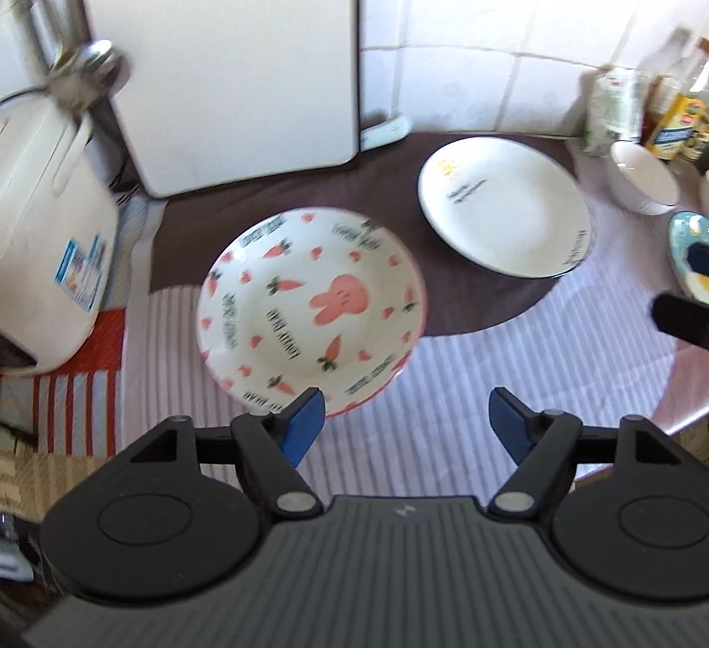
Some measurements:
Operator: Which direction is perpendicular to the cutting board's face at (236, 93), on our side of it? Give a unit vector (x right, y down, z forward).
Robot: (0.14, 0.86, -0.49)
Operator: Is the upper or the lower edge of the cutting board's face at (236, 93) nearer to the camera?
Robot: The upper edge
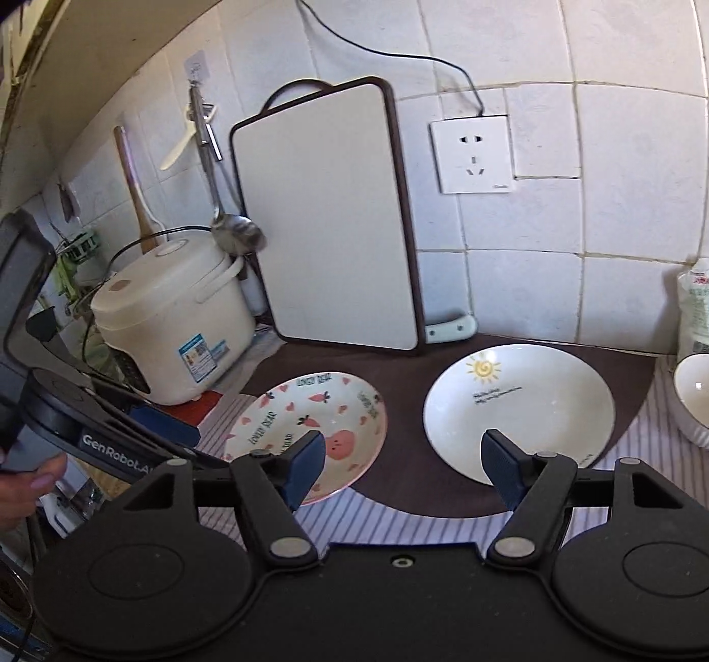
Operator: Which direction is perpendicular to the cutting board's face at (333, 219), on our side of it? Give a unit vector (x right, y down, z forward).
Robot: (-0.52, 0.45, -0.73)
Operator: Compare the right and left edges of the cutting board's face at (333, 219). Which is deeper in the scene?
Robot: The left edge
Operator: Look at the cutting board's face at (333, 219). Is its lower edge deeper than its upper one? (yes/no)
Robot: Yes
